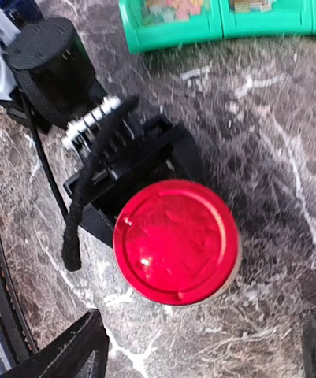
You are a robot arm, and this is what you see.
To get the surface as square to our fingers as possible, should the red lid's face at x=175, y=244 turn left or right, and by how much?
turn it right by 2°

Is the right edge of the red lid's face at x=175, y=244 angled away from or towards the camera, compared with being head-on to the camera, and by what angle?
towards by 8°

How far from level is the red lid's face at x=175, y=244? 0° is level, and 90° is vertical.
2°

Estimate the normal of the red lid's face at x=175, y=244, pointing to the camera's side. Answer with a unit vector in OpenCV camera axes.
(-0.20, -0.28, -0.94)

